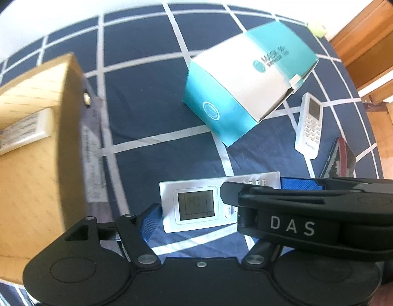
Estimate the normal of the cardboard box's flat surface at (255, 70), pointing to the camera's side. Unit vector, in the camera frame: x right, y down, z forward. [0.20, -0.20, -0.96]
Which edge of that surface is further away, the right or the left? Right.
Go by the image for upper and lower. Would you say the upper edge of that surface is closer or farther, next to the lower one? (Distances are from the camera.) Farther.
